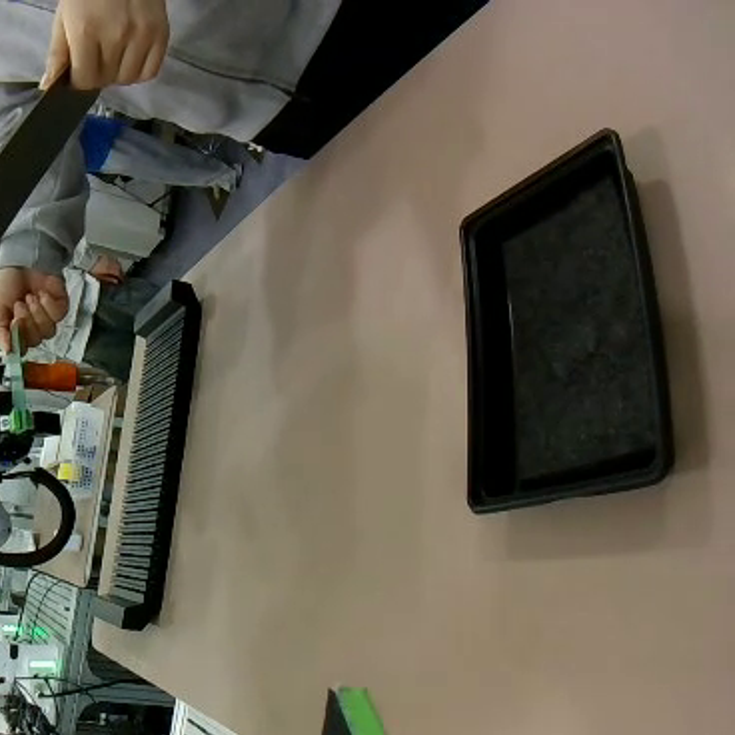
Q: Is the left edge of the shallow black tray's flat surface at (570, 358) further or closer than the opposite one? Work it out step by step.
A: Normal (right, down, forward): x=-0.83, y=-0.24, z=-0.51
Result: further
